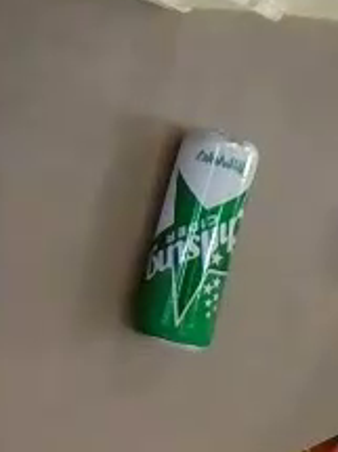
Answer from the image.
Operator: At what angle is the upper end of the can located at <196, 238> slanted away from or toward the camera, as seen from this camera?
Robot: Toward by 4°
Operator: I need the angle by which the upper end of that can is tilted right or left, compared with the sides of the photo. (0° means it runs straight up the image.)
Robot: Right by 15°
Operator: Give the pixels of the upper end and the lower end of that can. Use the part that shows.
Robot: <226, 135> and <169, 342>
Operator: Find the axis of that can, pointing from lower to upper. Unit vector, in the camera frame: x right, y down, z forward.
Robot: x=0.27, y=-0.96, z=-0.06
